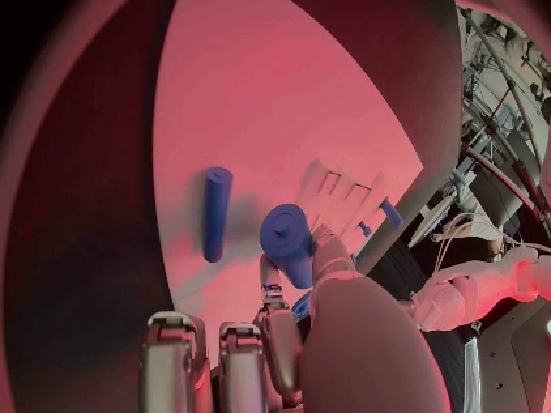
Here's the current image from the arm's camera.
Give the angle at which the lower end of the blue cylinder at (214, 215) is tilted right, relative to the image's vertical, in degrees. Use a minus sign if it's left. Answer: -5
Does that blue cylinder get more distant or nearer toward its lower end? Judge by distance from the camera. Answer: More distant.
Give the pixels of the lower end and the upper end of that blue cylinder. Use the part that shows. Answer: (211, 262) and (220, 167)
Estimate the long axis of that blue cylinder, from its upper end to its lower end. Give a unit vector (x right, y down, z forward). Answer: [-0.32, 0.80, 0.50]
